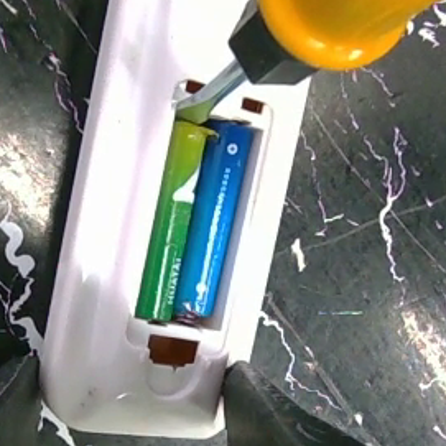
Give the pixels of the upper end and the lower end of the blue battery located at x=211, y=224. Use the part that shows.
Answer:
x=236, y=122 and x=188, y=322
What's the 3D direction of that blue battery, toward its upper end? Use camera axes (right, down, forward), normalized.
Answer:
(0.23, -0.97, 0.00)
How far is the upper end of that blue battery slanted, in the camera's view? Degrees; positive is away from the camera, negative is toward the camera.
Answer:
-1
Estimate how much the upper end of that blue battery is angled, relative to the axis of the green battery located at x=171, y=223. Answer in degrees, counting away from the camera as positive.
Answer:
2
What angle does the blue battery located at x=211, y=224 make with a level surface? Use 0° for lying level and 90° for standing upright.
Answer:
2 degrees
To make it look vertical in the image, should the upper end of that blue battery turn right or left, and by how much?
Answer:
turn it left by 14 degrees
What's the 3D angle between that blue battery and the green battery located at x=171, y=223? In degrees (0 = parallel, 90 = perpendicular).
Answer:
3 degrees
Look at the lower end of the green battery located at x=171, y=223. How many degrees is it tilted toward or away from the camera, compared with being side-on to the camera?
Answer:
away by 4 degrees
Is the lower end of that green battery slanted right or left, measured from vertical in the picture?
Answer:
left
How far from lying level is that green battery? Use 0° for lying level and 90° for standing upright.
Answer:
3 degrees
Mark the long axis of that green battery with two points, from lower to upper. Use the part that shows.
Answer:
x=150, y=320 and x=192, y=122
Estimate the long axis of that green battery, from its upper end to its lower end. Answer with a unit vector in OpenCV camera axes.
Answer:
(-0.21, 0.98, 0.05)
